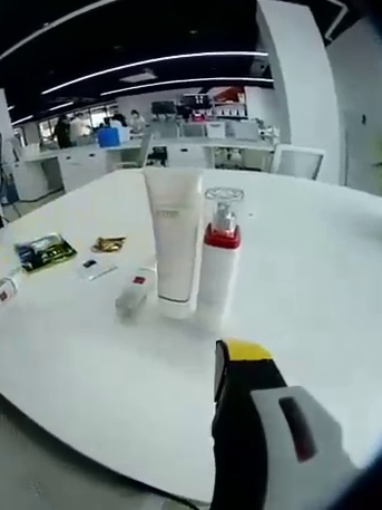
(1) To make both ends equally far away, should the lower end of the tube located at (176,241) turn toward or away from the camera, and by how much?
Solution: Turn it toward the camera by 27°.
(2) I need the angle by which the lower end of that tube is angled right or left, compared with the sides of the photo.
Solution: Right by 2°.
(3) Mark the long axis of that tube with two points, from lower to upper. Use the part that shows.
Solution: (175,318) and (171,165)
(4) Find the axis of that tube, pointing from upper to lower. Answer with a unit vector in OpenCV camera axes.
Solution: x=-0.01, y=0.89, z=0.46
